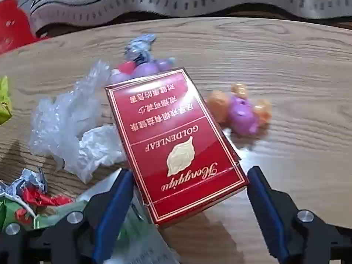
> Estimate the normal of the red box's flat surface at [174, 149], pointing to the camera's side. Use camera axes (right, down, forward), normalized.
(0.05, -0.51, -0.86)
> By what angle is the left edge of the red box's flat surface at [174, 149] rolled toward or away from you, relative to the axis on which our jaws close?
Toward me by 5°
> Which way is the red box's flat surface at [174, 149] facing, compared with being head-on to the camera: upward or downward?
Upward
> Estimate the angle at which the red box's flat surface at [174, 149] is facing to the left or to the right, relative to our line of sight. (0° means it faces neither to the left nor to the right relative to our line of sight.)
To the right by 3°
